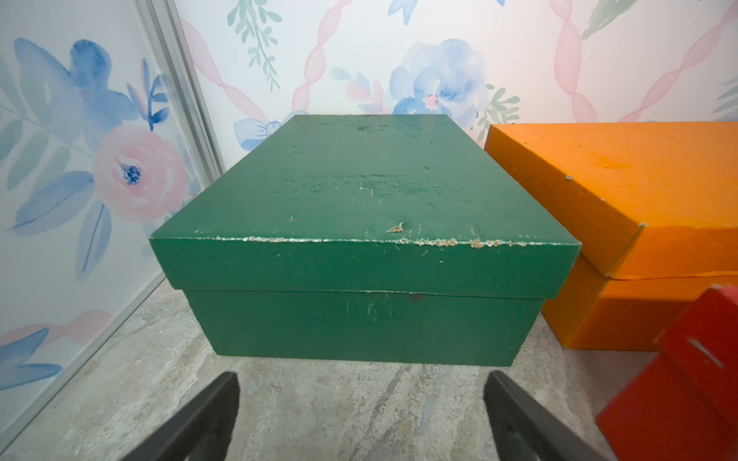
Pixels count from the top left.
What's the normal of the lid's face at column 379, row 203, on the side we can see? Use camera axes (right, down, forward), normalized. x=-0.01, y=-0.83, z=-0.55
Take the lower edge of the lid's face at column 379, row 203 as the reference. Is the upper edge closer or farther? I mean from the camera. farther
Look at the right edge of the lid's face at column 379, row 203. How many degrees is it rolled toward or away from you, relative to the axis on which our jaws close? toward by 1 degree
